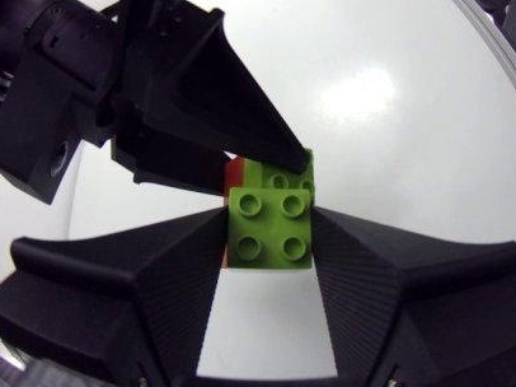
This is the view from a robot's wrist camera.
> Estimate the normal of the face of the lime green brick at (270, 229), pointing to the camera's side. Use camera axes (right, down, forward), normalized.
x=-0.02, y=-0.20, z=-0.98
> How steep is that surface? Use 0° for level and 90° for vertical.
37 deg
